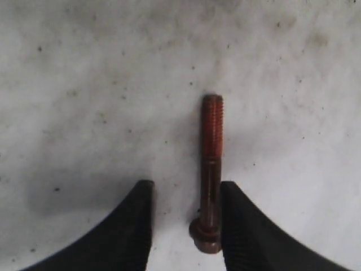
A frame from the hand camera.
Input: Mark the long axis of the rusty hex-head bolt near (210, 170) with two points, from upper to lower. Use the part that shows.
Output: (214, 95) and (206, 253)
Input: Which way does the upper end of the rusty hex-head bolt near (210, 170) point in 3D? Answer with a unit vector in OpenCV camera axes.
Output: (0.02, -0.96, -0.28)
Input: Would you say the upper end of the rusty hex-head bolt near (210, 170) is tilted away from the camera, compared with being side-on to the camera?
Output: No.
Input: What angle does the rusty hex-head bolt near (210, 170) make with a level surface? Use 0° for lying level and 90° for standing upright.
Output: 4°.
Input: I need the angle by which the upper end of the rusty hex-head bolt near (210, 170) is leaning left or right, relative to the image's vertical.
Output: 3° right.
